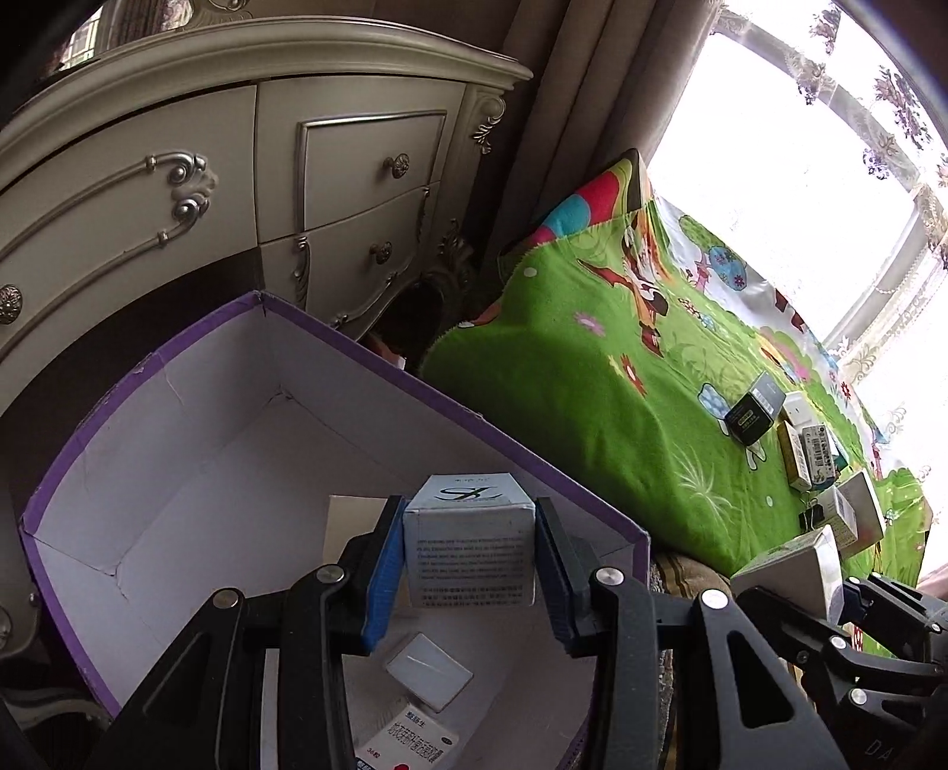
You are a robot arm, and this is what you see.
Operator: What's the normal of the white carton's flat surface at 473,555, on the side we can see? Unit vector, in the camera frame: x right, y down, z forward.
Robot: [-0.01, -0.05, -1.00]
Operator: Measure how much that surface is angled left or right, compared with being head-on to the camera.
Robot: 0°
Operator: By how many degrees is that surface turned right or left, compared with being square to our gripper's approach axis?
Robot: left by 2°
